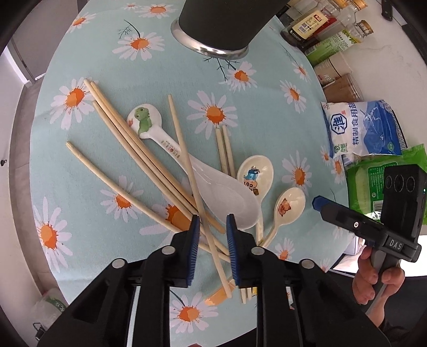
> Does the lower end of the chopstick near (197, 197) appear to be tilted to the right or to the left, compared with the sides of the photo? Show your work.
Ends: lower (230, 297); upper (170, 94)
Result: Right.
